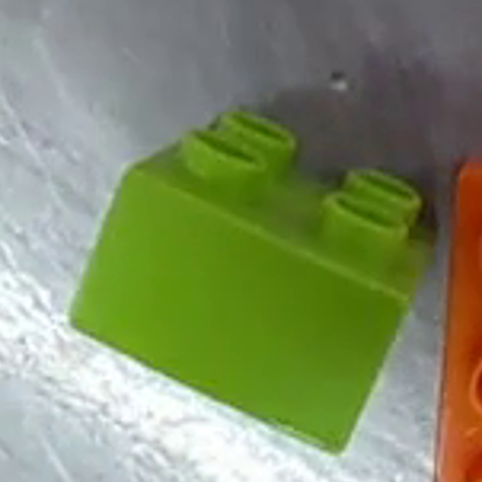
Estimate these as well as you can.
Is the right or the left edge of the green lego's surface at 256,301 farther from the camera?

Left

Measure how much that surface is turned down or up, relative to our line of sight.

16 degrees down

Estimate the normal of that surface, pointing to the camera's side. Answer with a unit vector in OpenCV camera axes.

x=-0.25, y=0.22, z=-0.94

